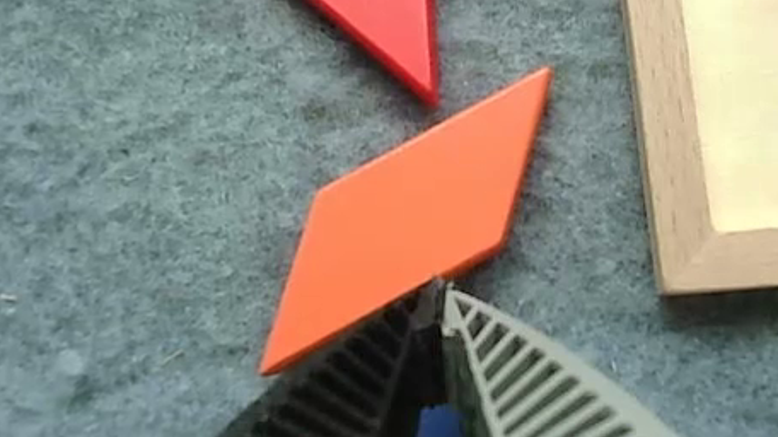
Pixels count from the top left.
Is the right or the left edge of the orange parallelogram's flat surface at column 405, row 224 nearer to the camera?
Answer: the right edge
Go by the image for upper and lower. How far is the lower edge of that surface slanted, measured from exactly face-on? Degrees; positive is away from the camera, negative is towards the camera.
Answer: -11
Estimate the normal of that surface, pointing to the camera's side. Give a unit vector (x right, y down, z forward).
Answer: [-0.23, -0.19, -0.96]
